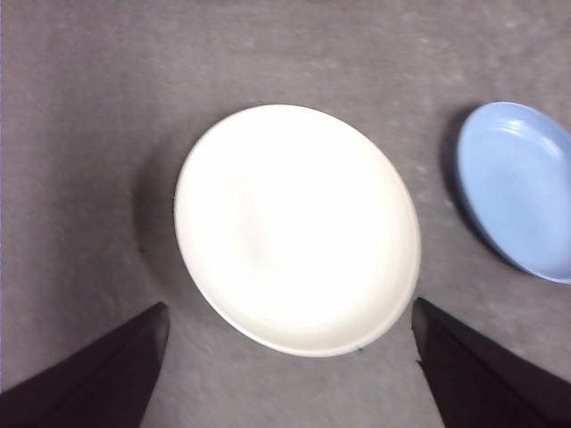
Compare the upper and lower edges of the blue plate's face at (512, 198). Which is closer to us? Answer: Lower.
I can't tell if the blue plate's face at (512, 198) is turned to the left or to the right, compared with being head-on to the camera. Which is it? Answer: Right.
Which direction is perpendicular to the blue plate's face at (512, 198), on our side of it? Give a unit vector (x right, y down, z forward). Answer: [0.32, -0.32, -0.89]
